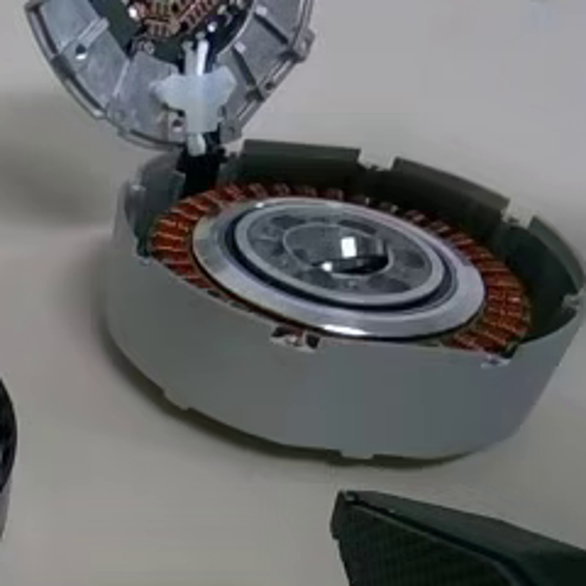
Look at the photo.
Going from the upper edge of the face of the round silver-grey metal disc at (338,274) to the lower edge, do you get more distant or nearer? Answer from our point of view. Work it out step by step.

Normal (right, down, forward): x=0.24, y=-0.84, z=-0.49
Result: nearer

